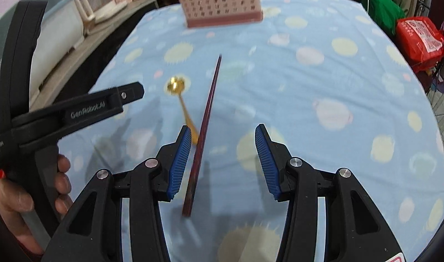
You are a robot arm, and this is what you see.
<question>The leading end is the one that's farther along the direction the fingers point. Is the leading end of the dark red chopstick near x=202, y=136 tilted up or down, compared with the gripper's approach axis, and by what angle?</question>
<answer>32° up.</answer>
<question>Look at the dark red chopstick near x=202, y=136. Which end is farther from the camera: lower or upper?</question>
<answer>Upper.</answer>
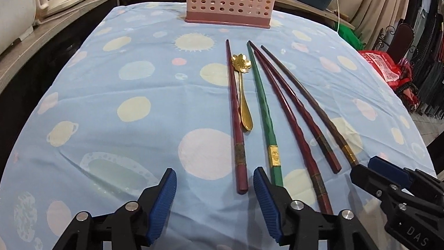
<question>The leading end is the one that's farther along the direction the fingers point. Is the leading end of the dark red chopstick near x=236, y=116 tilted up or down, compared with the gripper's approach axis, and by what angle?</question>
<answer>35° up.</answer>
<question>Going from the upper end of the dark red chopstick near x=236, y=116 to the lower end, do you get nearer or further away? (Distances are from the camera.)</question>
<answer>Nearer.</answer>
